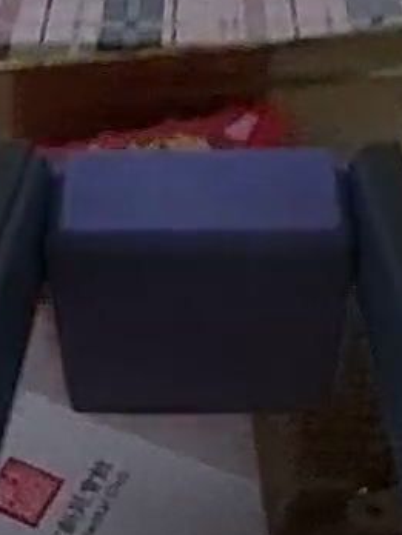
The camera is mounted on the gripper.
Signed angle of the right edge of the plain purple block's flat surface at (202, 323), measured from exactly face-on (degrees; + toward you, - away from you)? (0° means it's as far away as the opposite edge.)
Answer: 0
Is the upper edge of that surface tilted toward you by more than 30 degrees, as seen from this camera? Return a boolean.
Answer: true
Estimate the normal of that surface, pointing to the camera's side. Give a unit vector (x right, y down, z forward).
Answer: x=-0.01, y=0.67, z=-0.74
